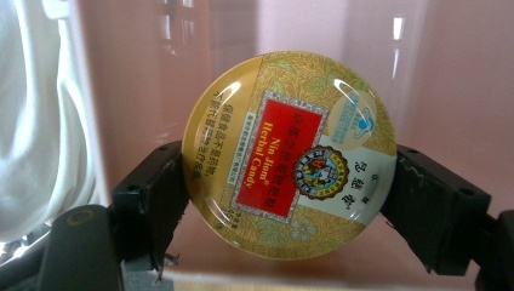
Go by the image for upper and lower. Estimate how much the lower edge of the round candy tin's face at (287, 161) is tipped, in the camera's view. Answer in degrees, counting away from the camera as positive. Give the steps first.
Normal (right, down, forward): [-0.04, 0.20, -0.98]
Result: 15
